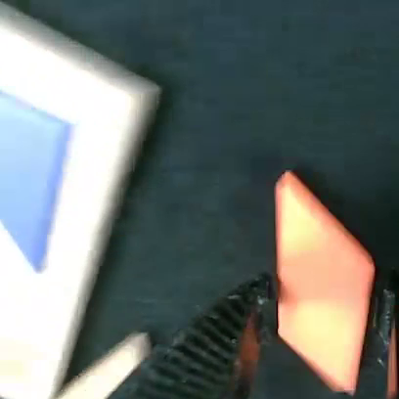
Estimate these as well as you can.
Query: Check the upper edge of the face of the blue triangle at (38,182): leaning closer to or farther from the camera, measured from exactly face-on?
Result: closer
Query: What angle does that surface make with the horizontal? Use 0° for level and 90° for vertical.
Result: 2°
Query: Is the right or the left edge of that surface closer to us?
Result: right
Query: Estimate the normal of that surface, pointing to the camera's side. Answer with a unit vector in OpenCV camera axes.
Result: [-0.23, 0.49, -0.84]
